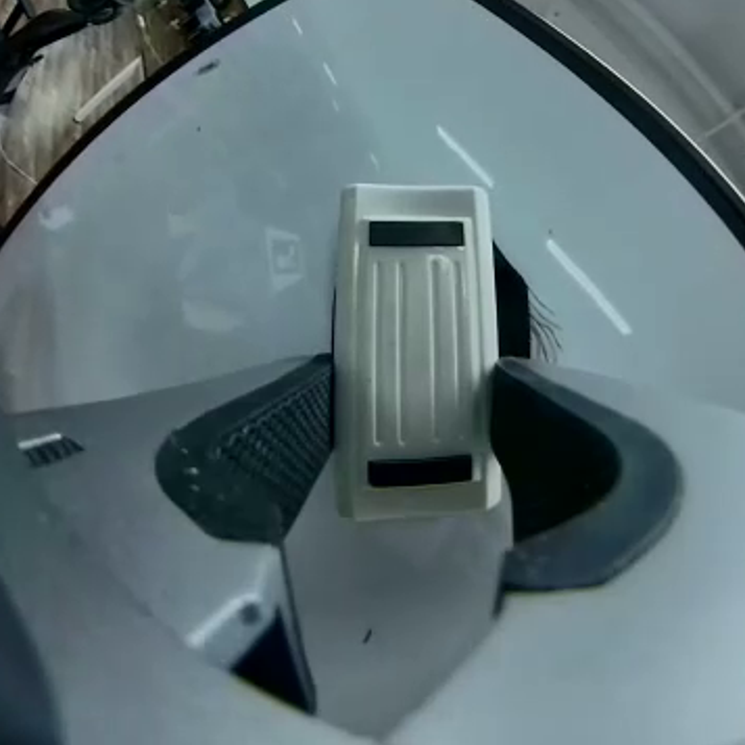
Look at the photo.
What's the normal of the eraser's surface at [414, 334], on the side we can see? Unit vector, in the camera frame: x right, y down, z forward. [-0.03, 0.24, -0.97]
